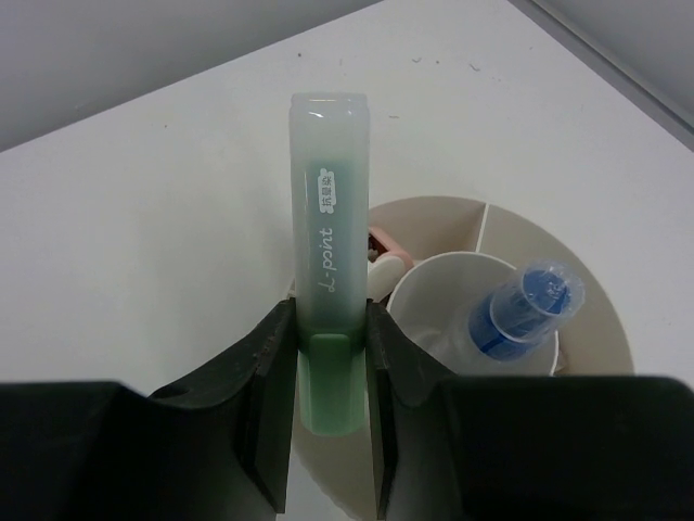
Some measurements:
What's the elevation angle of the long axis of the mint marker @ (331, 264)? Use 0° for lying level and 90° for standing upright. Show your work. Ends: upper (334, 93); lower (329, 435)
Axis, lower to upper (right, down, forward): x=0.02, y=-0.95, z=-0.30
Up: x=0.03, y=-0.44, z=-0.90
Result: 44 degrees
